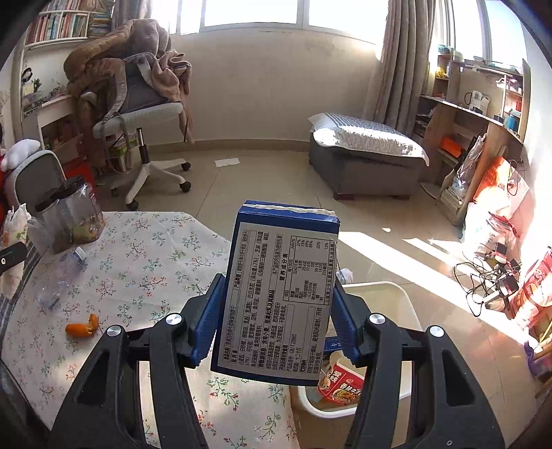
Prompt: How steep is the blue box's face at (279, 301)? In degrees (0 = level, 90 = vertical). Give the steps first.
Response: Normal (right, down, forward): [0.00, -0.32, -0.95]
Up: [0.04, -0.79, -0.62]
Result: 33°.

